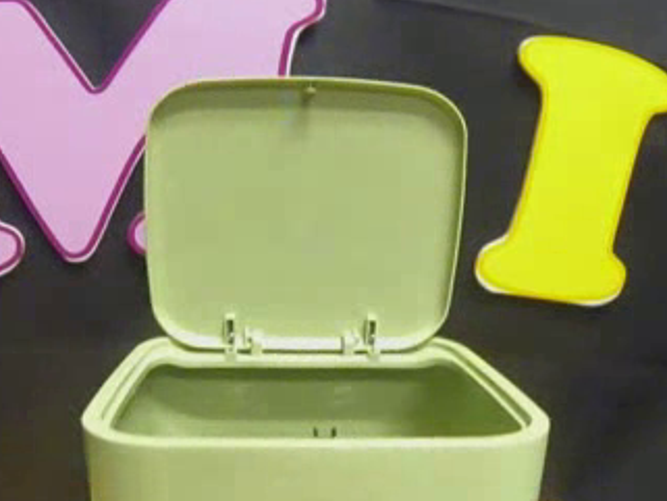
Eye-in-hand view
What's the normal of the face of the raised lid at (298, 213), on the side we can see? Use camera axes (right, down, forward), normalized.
(0.12, 0.10, -0.99)
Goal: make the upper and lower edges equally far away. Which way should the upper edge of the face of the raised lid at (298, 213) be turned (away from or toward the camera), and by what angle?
Turn it 2 degrees away from the camera
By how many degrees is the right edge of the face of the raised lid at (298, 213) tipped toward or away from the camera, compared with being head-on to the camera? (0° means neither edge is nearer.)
4 degrees away from the camera
